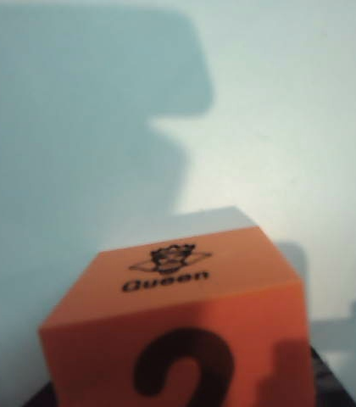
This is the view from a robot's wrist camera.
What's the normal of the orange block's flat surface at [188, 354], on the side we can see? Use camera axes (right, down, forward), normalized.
[-0.03, 0.18, -0.98]
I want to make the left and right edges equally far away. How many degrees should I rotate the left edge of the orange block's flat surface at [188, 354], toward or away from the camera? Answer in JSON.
{"turn": "none", "degrees": 0}
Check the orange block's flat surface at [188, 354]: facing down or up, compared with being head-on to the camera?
Down.
